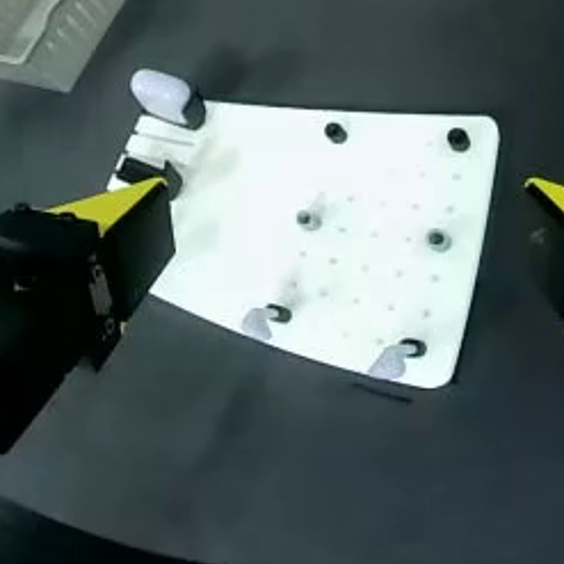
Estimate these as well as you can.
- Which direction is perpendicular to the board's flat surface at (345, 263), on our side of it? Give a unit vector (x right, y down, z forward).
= (-0.49, -0.20, -0.85)
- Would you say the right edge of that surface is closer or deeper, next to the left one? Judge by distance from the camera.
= closer
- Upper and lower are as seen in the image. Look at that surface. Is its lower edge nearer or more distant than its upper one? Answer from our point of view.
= nearer
